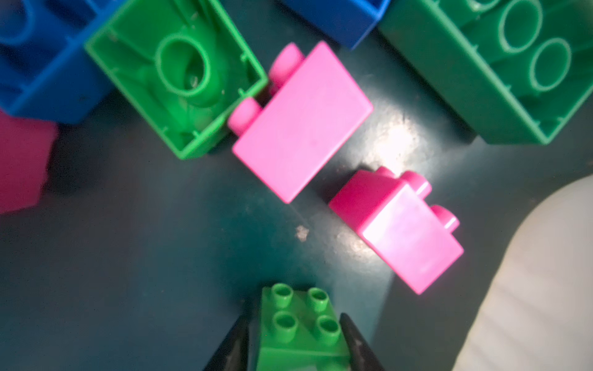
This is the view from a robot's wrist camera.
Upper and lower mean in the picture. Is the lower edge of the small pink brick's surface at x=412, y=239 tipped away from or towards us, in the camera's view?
Away.
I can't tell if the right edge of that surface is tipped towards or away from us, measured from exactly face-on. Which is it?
Away.
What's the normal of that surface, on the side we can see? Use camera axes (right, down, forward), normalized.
x=0.13, y=0.18, z=-0.97
